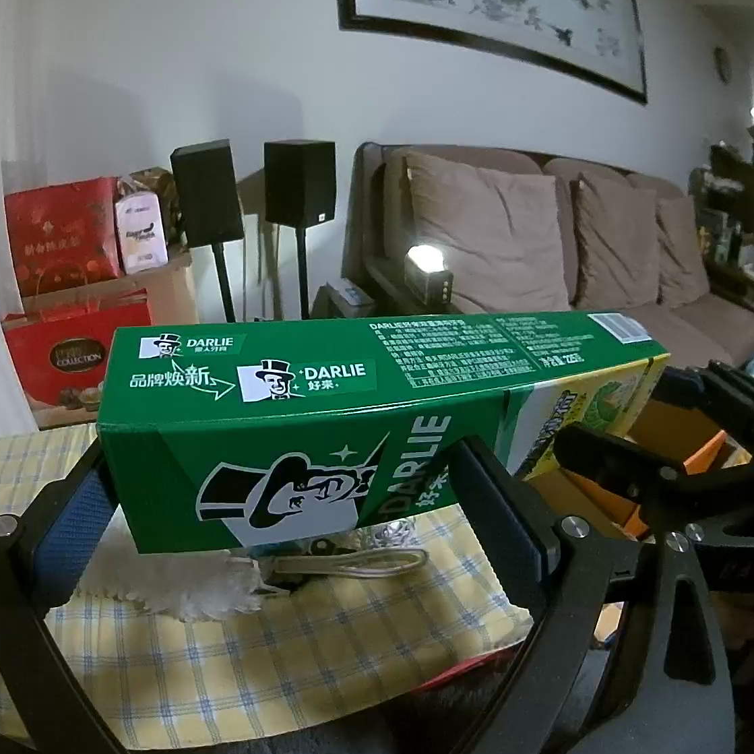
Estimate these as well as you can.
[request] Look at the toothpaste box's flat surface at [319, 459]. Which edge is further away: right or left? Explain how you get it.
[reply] Normal (right, down, forward): [0.40, 0.54, -0.74]
Result: Right.
